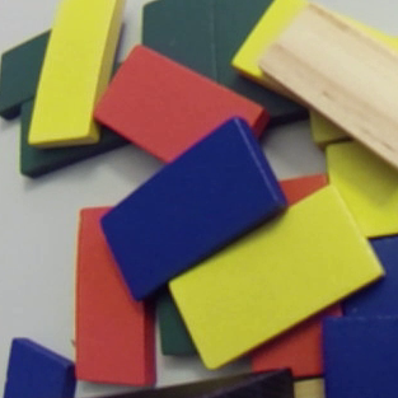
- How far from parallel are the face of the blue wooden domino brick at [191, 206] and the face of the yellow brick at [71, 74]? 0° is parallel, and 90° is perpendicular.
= 12 degrees
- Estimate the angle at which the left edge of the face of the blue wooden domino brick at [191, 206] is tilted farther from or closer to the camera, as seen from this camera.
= 31 degrees farther from the camera
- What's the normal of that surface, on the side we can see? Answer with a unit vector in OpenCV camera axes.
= [-0.50, 0.00, -0.87]
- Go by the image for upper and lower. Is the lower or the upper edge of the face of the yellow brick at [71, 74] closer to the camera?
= the lower edge
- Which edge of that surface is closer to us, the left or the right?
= the right edge
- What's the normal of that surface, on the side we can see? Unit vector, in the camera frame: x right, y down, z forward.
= [-0.41, -0.19, -0.89]
